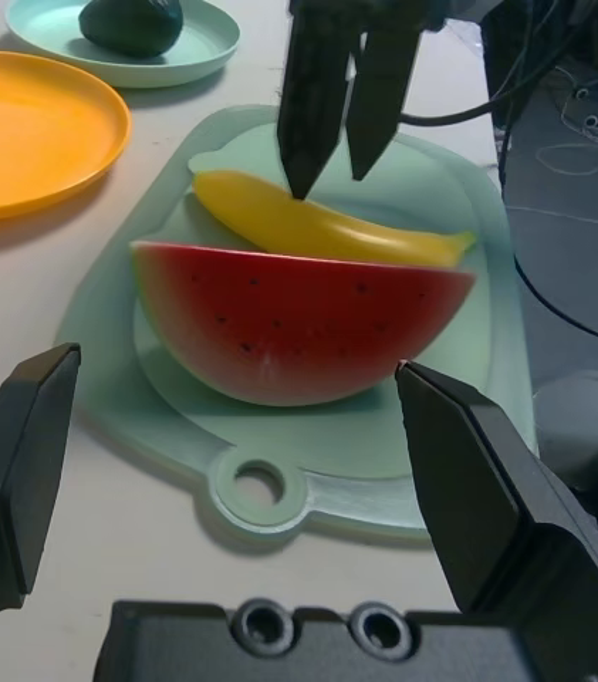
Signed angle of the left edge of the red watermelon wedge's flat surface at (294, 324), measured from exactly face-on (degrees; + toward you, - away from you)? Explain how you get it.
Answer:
Normal (right, down, forward): x=0.26, y=0.43, z=-0.86
Result: 16
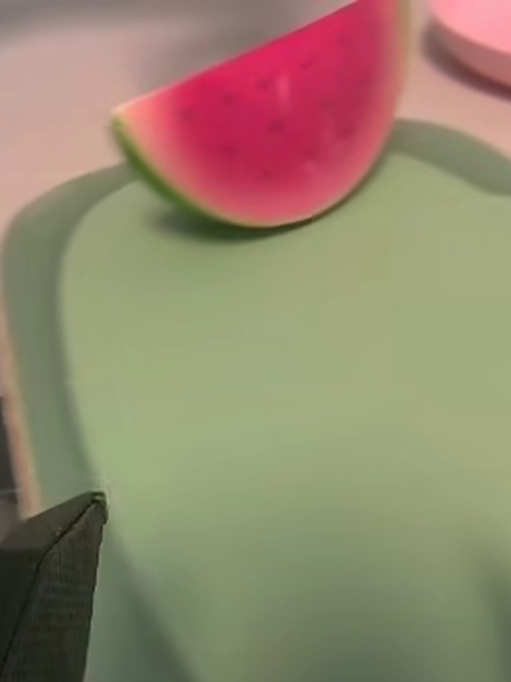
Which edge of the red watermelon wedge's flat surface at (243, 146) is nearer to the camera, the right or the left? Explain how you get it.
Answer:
Normal (right, down, forward): x=0.48, y=0.26, z=-0.84
Result: Left
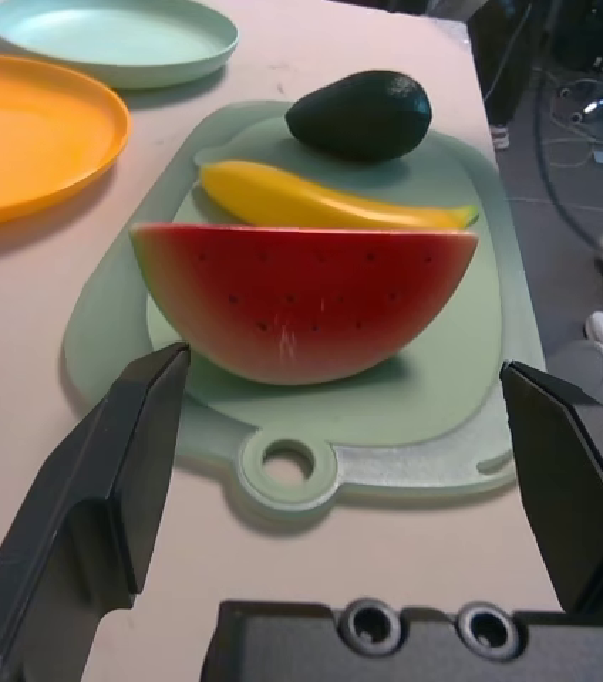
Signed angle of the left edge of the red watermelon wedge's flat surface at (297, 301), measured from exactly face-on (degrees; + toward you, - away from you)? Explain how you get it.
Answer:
Normal (right, down, forward): x=0.24, y=0.39, z=-0.89
Result: 15
